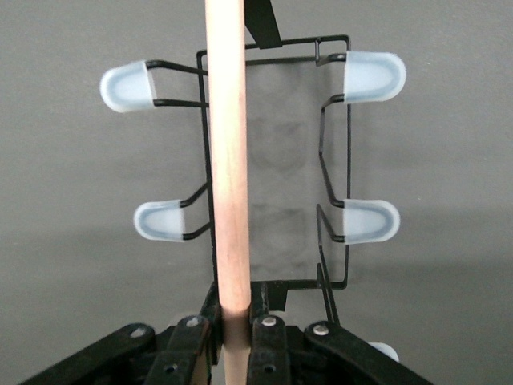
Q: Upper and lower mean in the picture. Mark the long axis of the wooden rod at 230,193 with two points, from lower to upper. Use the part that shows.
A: 238,384 and 223,0
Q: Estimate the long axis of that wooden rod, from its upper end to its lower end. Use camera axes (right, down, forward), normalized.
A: [0.02, 0.97, 0.22]
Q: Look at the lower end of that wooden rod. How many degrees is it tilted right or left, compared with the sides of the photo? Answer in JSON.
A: {"direction": "right", "degrees": 2}
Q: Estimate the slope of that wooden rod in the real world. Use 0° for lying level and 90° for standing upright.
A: 4 degrees.
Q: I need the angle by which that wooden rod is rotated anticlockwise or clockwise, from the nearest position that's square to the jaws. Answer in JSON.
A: {"direction": "none", "degrees": 0}
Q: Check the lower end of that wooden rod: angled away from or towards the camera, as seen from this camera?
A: Away.
